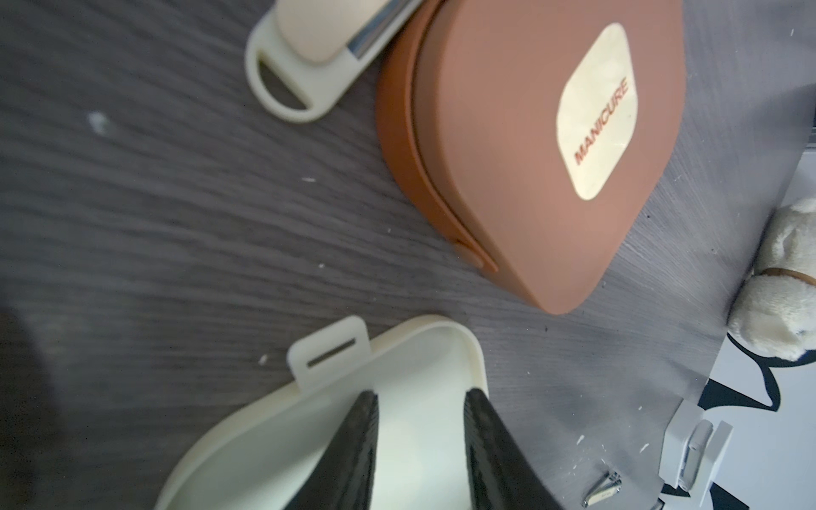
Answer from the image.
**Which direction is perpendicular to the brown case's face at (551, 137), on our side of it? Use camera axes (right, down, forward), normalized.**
[0.51, 0.27, -0.82]

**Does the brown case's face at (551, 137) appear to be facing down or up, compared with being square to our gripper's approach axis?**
up

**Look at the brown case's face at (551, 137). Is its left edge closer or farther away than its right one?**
closer

